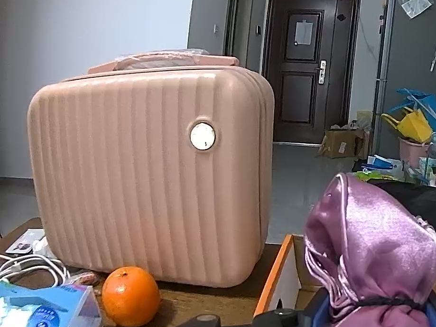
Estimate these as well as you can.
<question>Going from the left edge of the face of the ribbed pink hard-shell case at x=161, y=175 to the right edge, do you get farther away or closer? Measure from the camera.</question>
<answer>Closer.</answer>
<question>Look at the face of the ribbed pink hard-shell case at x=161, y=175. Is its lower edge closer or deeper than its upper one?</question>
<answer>Deeper.</answer>
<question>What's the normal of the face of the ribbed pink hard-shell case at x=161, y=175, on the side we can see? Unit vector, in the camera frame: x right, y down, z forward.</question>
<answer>[-0.30, 0.24, -0.92]</answer>
